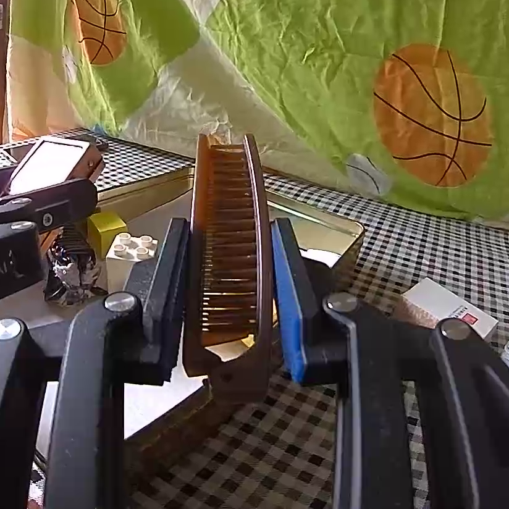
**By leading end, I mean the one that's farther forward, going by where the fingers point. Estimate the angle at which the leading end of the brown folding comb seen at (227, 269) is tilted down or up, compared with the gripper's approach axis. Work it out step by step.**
Ends: upper (229, 134); lower (225, 402)
Axis, lower to upper (right, down, forward): x=-0.03, y=-0.89, z=0.46
Fingers: x=-0.07, y=-0.55, z=0.83
Result: up by 29°

